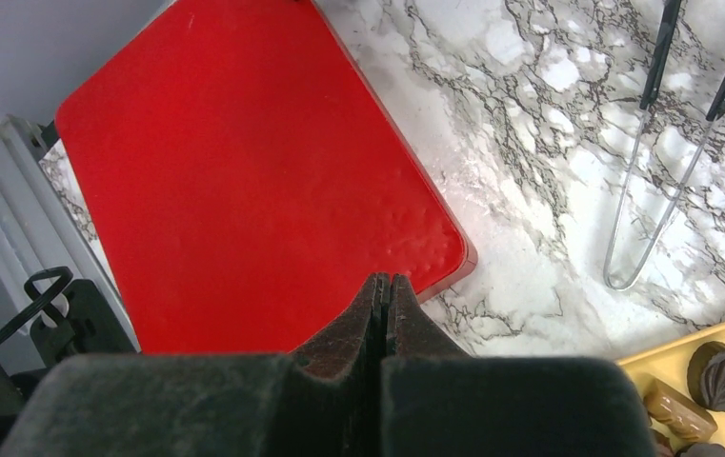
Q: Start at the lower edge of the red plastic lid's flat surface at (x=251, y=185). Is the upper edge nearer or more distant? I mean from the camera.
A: more distant
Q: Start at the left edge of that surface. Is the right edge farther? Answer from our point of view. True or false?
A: false
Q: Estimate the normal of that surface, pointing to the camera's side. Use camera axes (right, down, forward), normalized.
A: (-0.37, -0.10, -0.92)
